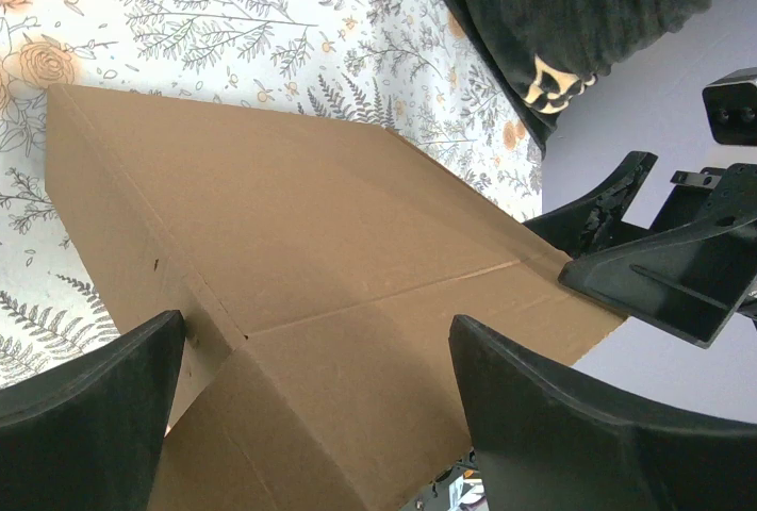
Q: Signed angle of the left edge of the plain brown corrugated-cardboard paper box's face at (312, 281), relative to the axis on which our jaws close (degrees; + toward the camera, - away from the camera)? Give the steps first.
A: Normal (right, down, forward): (0.42, -0.78, -0.46)
Line between the fingertips: (0.99, 0.00, 0.11)
Result: 22
